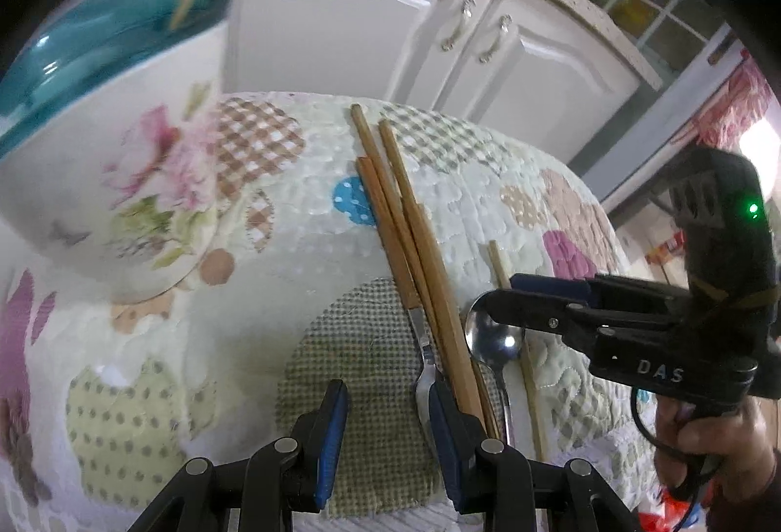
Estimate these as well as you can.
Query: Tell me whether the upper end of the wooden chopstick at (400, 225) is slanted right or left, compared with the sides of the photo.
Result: Left
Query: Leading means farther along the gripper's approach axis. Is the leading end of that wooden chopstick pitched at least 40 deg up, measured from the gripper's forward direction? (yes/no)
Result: Yes
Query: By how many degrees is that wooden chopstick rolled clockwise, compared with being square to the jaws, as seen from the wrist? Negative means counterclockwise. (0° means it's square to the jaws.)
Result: -18
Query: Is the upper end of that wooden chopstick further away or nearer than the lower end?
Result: Further away
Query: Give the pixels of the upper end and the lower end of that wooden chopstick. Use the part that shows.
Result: (354, 103) and (442, 350)
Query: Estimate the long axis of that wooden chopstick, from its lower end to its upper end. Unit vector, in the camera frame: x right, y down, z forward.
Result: [-0.26, -0.86, 0.44]
